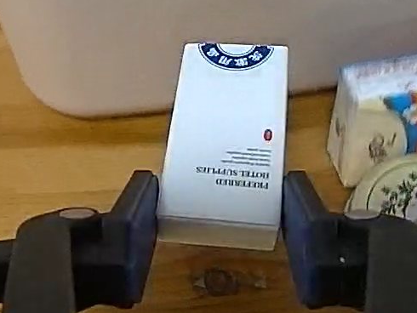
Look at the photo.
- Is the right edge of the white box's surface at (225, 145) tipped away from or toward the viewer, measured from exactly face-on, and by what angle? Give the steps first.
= Normal (right, down, forward): (-0.02, -0.55, -0.84)
Result: 0 deg.
